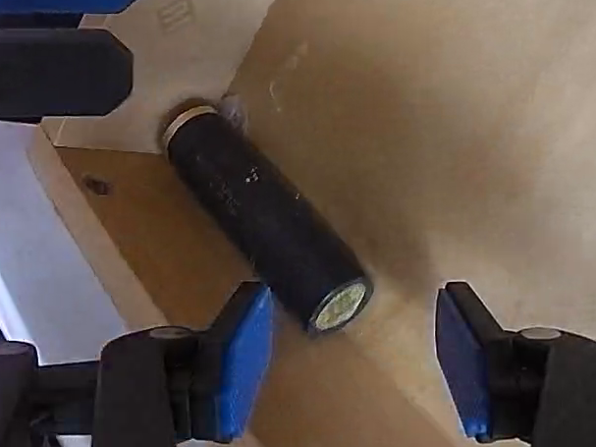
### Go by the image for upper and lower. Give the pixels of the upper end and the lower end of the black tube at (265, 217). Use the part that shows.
(177, 114) and (354, 317)

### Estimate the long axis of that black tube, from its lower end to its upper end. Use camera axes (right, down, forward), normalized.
(-0.60, -0.66, 0.45)

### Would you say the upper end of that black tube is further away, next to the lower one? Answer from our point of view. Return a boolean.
True

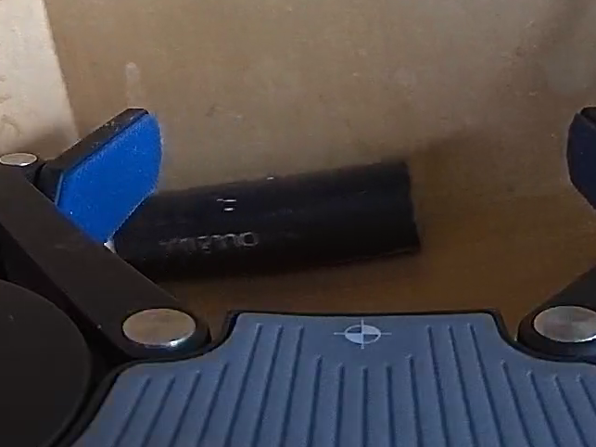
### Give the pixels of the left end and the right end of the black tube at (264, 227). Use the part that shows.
(114, 246) and (414, 200)

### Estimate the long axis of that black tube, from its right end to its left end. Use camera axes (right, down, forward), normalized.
(-0.97, 0.17, 0.16)

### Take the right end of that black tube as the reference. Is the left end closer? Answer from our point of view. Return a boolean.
False

